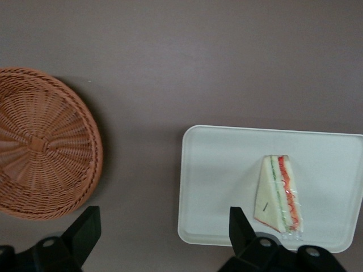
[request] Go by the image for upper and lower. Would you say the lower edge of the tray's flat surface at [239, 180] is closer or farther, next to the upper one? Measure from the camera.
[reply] Farther.
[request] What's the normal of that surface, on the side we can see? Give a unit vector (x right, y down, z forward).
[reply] (-0.04, 0.19, -0.98)
